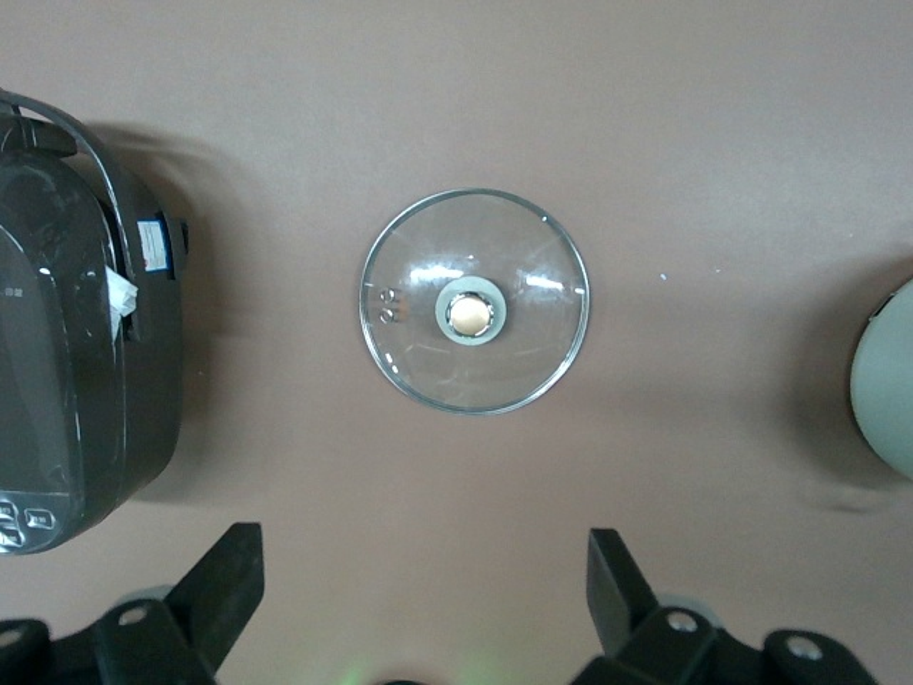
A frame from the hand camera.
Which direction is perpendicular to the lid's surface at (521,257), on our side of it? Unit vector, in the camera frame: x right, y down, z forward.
(-0.05, 0.21, -0.98)

